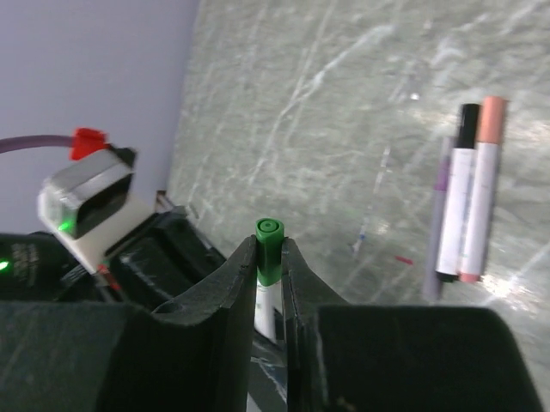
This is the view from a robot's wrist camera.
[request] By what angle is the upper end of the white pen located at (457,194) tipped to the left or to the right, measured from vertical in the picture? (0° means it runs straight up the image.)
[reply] 8° right
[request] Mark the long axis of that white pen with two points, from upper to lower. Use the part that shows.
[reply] (470,104) and (445,281)
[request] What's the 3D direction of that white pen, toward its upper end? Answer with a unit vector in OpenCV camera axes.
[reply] (0.12, -0.99, -0.06)
